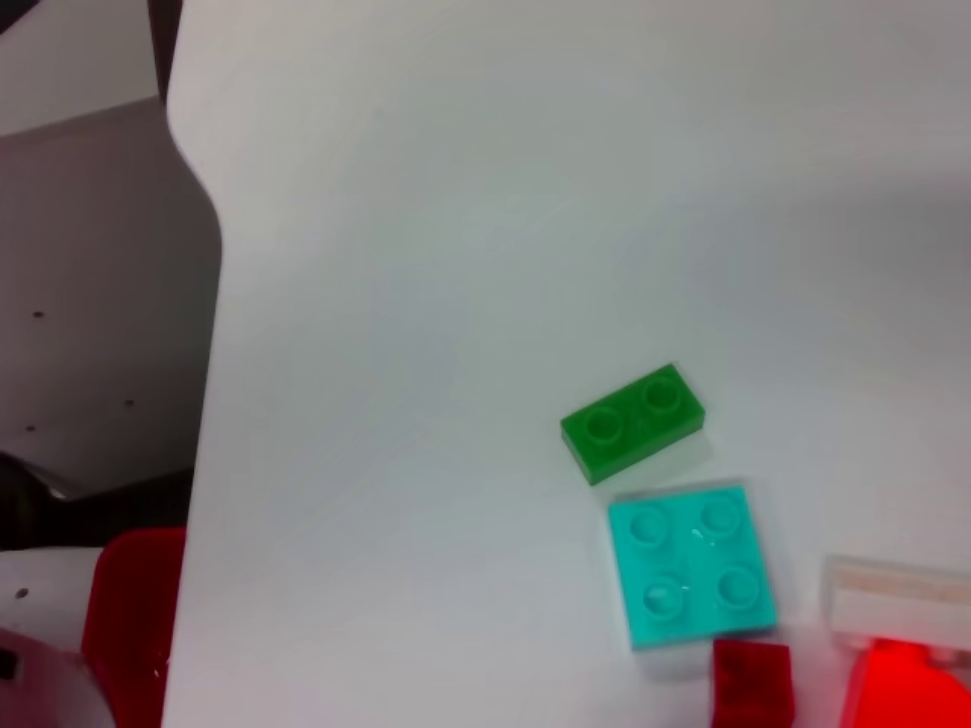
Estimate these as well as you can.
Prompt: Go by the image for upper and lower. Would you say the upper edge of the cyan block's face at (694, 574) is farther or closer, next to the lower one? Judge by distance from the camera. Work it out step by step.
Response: Normal (right, down, forward): (-0.12, -0.45, -0.88)
Result: Farther

